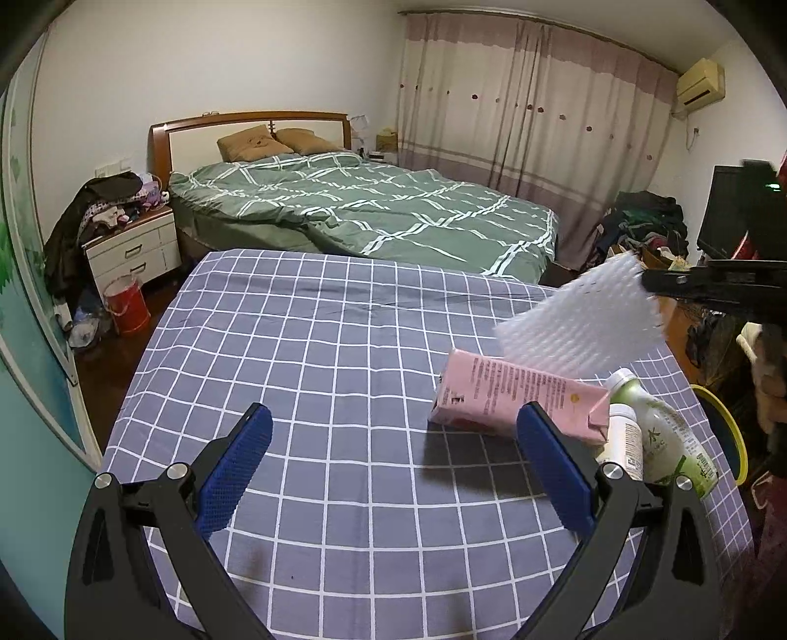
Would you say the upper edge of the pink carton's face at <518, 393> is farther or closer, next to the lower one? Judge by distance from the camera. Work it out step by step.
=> Normal (right, down, forward): x=-0.03, y=-0.60, z=-0.80
Result: farther
